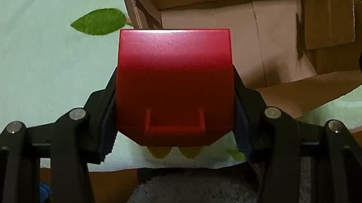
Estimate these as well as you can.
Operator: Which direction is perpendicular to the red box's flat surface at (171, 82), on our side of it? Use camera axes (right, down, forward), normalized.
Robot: [0.03, 0.17, -0.99]
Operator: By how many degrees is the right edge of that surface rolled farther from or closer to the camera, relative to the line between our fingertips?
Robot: 0 degrees
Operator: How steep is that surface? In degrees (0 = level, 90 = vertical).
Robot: 6 degrees
